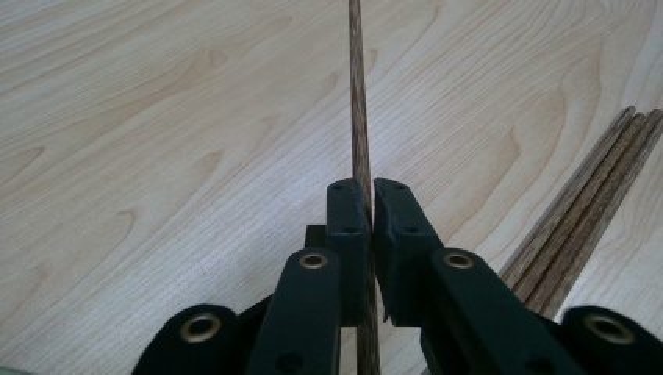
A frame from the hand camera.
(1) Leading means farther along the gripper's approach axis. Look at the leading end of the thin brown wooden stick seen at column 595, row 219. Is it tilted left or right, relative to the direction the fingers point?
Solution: right
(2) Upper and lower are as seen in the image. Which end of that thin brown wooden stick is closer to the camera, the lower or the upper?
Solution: lower
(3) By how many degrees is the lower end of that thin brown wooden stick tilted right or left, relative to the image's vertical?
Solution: 31 deg left
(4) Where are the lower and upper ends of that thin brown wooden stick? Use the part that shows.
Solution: column 539, row 313 and column 661, row 111
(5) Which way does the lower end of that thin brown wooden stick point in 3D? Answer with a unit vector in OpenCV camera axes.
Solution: [-0.68, 0.64, -0.35]
